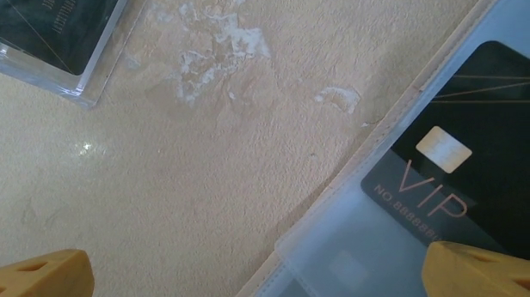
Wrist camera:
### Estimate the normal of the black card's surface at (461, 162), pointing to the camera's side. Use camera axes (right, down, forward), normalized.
[-0.27, -0.12, -0.96]

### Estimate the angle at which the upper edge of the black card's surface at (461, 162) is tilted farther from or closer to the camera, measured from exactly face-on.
5 degrees farther from the camera

